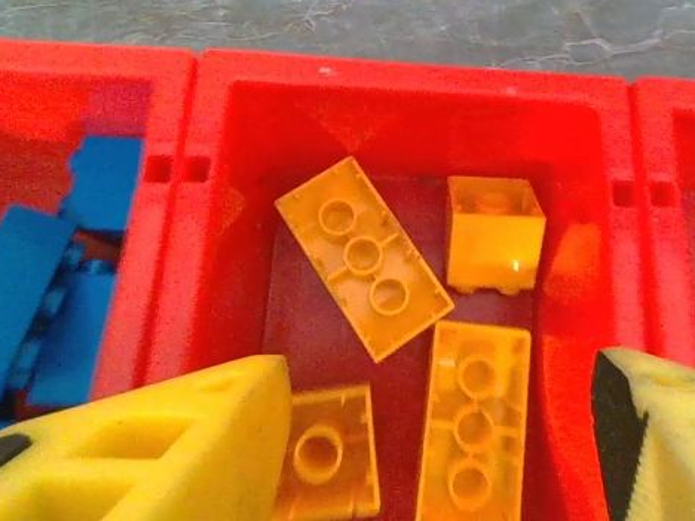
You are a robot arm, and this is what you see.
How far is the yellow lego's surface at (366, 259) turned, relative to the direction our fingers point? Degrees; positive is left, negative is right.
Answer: -4
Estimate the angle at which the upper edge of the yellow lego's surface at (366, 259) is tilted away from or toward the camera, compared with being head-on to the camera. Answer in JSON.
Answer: {"direction": "away", "degrees": 6}
